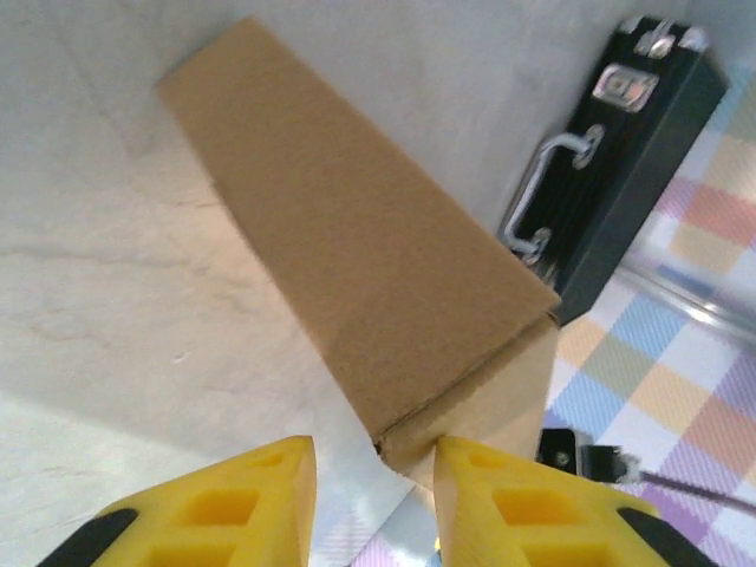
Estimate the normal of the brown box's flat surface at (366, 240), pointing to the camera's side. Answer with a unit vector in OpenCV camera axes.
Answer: [-0.24, -0.42, -0.88]
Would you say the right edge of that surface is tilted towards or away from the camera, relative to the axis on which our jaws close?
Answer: Towards
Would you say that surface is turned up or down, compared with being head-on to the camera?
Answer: Up
